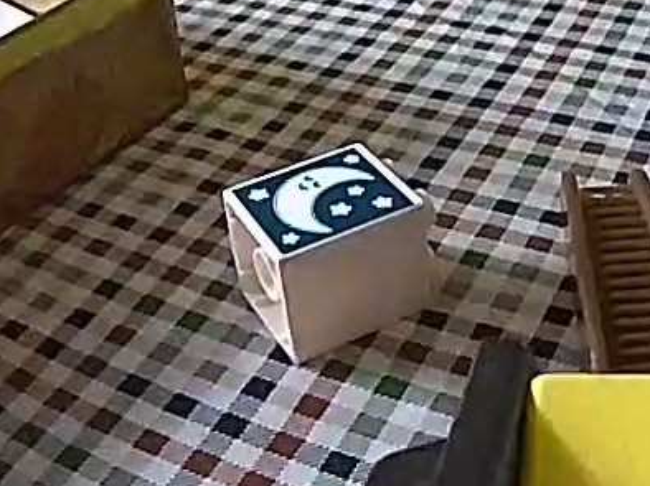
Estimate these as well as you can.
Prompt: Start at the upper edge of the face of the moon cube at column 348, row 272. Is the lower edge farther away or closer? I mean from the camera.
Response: farther away

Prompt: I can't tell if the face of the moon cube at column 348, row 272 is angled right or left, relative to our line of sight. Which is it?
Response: right

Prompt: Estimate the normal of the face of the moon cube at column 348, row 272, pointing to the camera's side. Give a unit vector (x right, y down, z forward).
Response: x=0.47, y=0.48, z=-0.74

